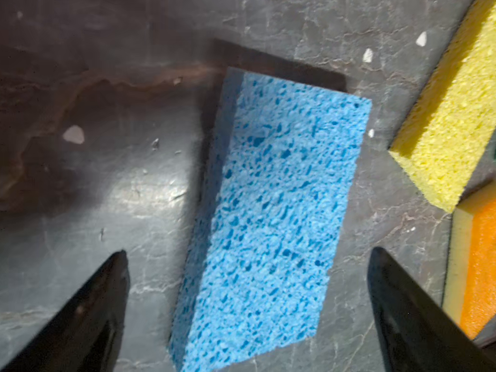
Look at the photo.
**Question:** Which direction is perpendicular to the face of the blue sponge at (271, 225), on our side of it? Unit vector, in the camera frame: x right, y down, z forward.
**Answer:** x=0.48, y=0.41, z=-0.78

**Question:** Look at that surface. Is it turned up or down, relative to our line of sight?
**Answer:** down

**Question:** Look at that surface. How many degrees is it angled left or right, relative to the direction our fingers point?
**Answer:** right by 29°

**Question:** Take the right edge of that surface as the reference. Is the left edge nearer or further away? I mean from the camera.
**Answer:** nearer

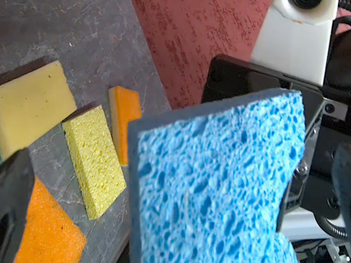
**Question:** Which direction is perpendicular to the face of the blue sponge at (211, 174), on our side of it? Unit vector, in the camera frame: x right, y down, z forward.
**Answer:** x=0.45, y=0.24, z=-0.86

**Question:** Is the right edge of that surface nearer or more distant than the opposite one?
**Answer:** more distant

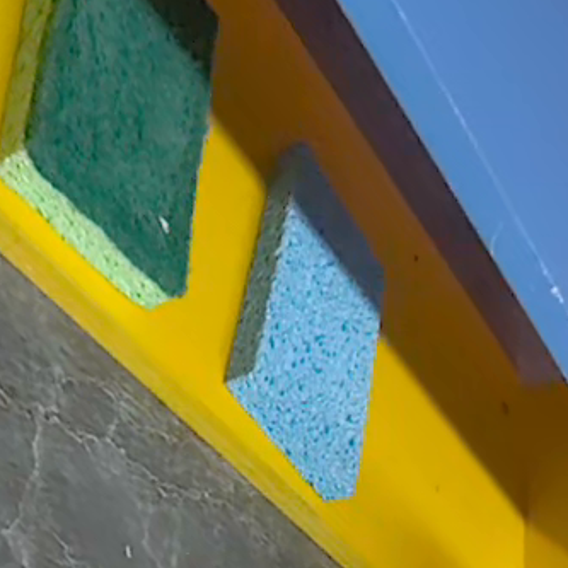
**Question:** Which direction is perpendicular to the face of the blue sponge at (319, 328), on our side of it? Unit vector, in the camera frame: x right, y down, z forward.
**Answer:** x=0.83, y=-0.26, z=-0.49

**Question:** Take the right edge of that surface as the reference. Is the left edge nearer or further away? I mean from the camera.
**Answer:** nearer

